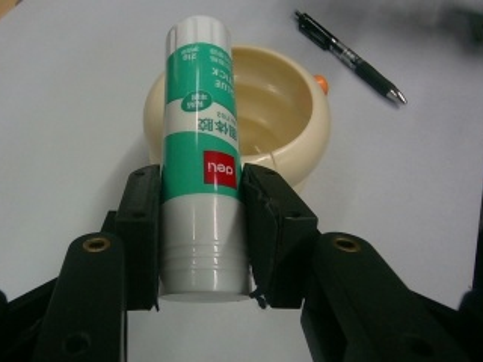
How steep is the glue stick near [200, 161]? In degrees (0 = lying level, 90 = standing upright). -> 7°
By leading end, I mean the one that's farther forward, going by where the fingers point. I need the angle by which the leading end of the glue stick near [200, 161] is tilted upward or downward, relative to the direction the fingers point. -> up by 50°
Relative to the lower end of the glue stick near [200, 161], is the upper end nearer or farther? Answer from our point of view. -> farther
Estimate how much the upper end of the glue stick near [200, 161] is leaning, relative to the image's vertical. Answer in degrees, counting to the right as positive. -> -1
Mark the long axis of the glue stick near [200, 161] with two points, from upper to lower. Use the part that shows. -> [198, 16] and [202, 299]
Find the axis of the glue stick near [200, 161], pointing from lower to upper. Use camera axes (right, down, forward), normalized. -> [-0.06, -0.93, 0.37]
